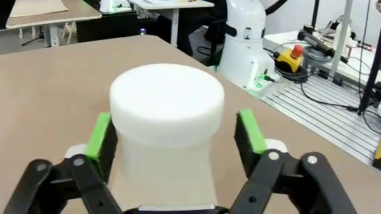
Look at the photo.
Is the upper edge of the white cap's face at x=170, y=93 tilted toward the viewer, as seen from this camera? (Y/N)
N
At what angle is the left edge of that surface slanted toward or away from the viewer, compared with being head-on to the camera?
6° toward
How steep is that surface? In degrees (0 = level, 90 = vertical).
2°
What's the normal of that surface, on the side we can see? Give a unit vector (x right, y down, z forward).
x=0.09, y=-0.82, z=-0.56
